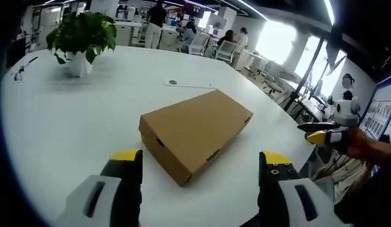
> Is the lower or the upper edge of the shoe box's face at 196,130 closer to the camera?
the lower edge
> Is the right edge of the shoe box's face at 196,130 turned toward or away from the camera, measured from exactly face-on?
away
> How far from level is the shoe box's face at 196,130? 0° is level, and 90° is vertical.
1 deg
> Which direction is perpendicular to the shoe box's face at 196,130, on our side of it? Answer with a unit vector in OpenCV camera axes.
[0.28, -0.73, -0.62]
